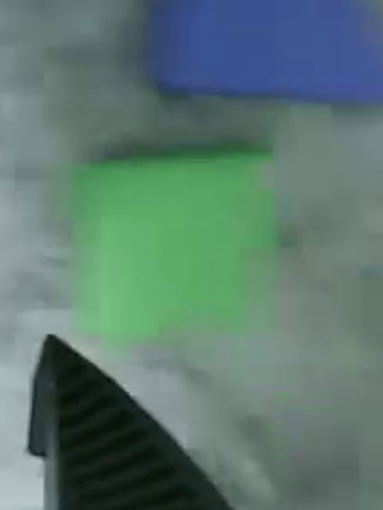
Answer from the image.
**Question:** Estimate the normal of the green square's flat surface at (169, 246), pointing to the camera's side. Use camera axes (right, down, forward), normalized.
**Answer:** [0.37, 0.31, -0.87]

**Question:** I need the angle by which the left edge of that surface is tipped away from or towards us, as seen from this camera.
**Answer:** 22° towards us

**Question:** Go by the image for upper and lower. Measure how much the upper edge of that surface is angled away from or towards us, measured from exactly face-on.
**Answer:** 19° towards us

